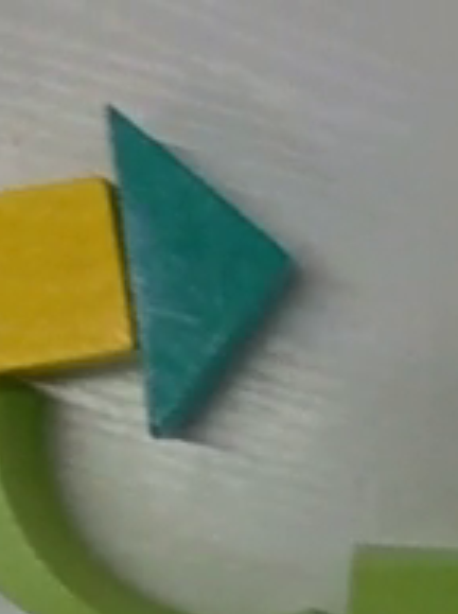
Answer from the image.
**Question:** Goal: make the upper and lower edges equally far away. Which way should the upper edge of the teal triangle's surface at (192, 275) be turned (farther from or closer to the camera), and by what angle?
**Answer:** turn it 6° closer to the camera

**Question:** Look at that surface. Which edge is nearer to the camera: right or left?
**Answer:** right

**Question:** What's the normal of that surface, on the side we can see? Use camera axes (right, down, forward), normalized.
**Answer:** (-0.12, -0.08, -0.99)

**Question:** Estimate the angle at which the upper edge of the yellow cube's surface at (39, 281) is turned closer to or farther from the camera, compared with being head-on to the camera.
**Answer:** 6° farther

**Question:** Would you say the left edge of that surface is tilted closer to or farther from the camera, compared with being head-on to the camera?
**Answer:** farther

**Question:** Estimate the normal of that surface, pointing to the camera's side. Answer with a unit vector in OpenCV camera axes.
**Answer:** (-0.13, -0.10, -0.99)

